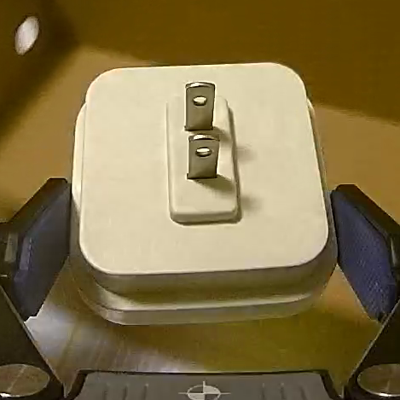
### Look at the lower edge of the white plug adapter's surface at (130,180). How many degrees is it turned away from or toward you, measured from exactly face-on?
toward by 32°

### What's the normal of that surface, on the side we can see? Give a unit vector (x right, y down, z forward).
[-0.03, -0.51, -0.86]

